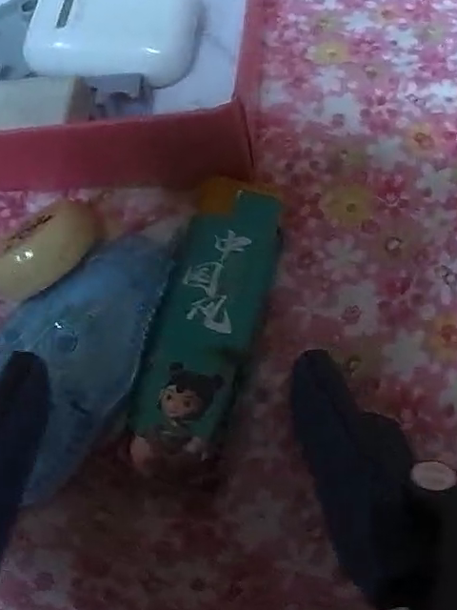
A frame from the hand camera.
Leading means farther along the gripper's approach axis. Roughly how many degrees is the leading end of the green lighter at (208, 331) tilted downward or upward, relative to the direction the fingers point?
46° up
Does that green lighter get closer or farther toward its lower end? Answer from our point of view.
Closer
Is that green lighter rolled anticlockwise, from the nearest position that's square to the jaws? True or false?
False
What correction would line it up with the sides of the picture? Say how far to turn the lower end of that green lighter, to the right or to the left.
Turn it 17° right
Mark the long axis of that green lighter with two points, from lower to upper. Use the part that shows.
(161, 474) and (252, 186)
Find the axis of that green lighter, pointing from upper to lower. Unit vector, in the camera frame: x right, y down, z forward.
[-0.27, 0.89, -0.37]
